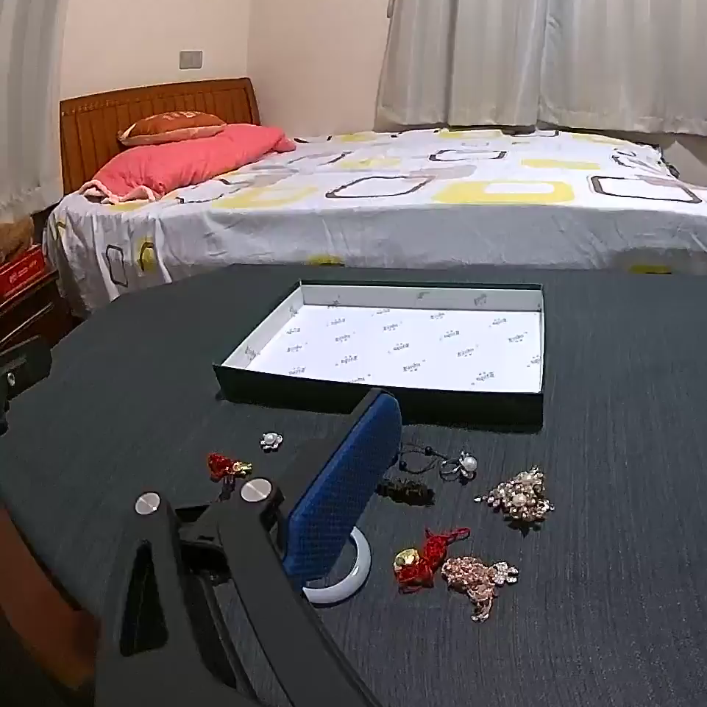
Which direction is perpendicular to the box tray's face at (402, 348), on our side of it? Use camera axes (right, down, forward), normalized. x=-0.19, y=-0.84, z=-0.51
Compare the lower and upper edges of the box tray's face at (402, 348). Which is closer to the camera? lower
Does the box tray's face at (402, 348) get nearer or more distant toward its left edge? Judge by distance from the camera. more distant
